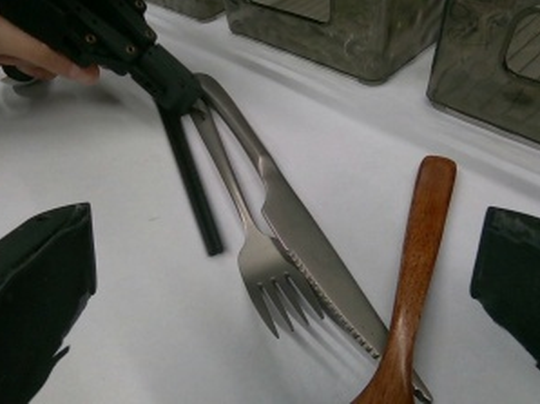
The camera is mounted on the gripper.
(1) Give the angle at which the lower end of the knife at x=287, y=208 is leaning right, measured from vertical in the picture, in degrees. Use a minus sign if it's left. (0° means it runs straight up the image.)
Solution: 31
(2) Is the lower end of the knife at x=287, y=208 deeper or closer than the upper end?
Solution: closer
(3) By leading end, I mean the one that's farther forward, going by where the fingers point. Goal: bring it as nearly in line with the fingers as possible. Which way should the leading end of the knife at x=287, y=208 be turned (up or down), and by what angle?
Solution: turn it 27 degrees down
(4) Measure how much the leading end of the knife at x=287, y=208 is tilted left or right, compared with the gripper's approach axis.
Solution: 21 degrees left
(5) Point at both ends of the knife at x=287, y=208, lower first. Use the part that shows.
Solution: x=376, y=358 and x=204, y=69
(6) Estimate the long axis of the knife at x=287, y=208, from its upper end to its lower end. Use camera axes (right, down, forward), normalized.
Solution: [0.38, 0.68, -0.63]
